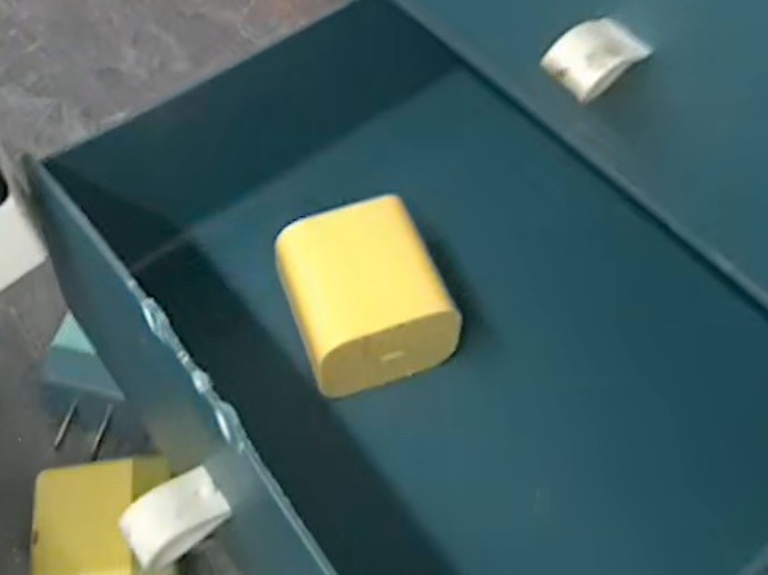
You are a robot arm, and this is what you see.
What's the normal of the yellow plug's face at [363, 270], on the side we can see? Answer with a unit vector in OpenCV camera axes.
[0.02, -0.54, -0.84]

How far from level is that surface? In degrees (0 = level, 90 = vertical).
5 degrees

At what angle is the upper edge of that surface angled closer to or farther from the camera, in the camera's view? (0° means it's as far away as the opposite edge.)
farther by 33 degrees

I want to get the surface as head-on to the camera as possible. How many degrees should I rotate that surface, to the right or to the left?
0 degrees

